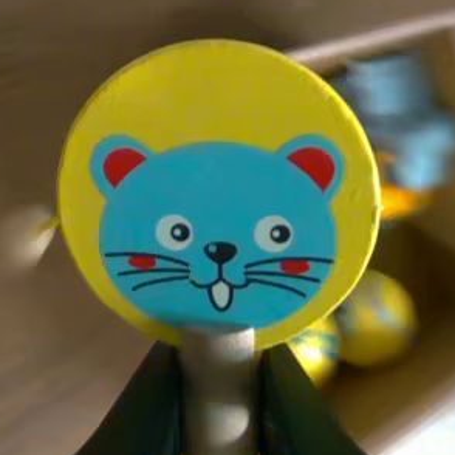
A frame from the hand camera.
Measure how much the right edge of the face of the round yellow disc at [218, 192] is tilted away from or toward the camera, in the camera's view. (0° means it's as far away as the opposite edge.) 6° toward
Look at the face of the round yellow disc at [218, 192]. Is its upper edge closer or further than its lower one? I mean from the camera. Closer
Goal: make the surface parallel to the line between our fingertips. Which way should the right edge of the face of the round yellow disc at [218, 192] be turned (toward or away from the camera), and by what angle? Turn it 5° away from the camera
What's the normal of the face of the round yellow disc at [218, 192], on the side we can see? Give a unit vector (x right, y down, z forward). (-0.08, 0.23, -0.97)
